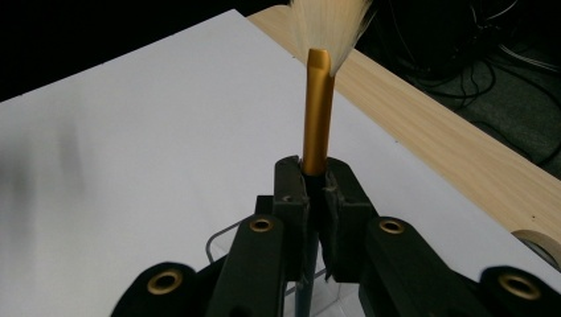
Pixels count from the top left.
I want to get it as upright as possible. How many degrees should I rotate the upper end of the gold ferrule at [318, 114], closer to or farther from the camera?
turn it closer to the camera by 29°
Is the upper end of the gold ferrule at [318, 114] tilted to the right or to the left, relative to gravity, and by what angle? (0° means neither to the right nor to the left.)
right by 6°
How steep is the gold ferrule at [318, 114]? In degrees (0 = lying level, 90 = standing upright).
61°
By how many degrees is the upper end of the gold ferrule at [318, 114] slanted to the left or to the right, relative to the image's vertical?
right by 3°
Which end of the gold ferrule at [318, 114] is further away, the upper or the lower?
lower
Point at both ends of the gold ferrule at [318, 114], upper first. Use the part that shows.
[322, 49] and [315, 175]
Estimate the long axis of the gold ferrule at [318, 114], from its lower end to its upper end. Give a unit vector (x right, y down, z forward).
x=0.00, y=-0.91, z=-0.42
